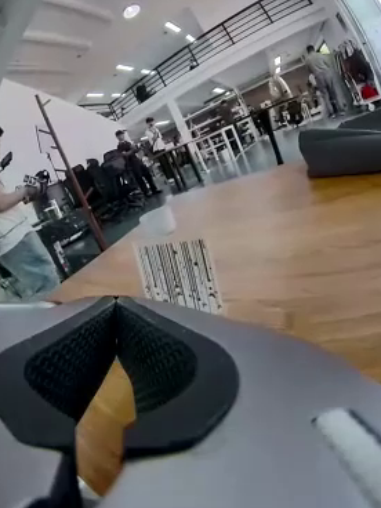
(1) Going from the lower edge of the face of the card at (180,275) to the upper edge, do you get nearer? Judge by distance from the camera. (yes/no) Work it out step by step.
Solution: Normal (right, down, forward): [-0.41, 0.30, -0.86]
Result: yes
